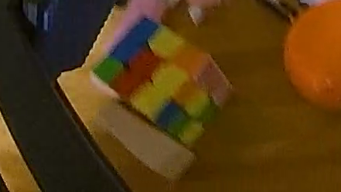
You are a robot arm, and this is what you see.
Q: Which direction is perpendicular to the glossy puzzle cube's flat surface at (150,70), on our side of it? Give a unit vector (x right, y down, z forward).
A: [-0.37, -0.38, -0.85]
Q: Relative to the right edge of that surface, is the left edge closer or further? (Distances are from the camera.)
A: Further.
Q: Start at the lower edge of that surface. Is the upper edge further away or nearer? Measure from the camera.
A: Further away.
